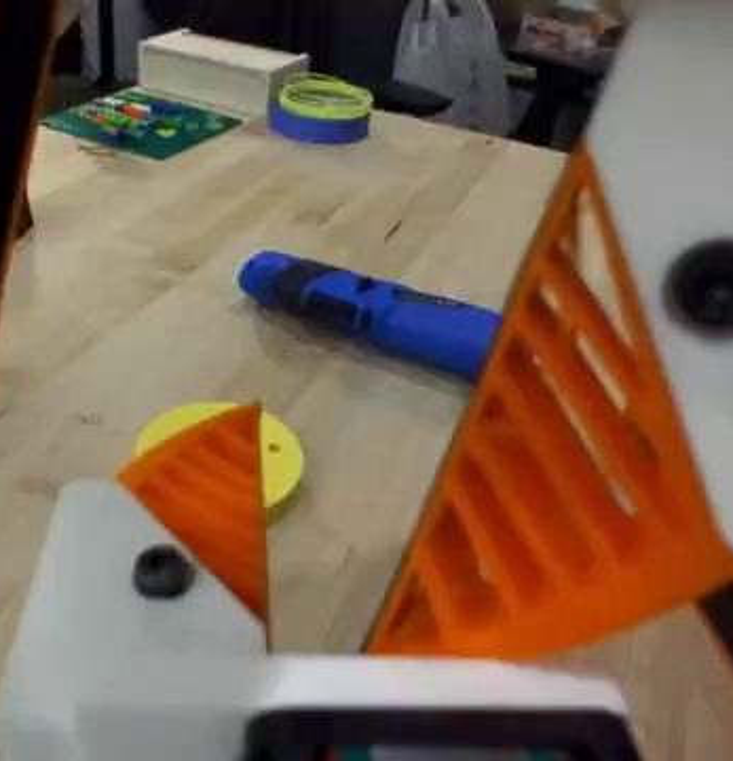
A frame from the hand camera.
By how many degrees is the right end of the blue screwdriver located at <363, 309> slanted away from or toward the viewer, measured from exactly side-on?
toward by 20°
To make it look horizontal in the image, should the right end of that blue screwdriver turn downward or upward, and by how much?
turn it up by 19°
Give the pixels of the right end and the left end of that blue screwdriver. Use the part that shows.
<489, 351> and <241, 267>
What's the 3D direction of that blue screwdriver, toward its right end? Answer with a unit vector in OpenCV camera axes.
[0.89, 0.34, -0.29]
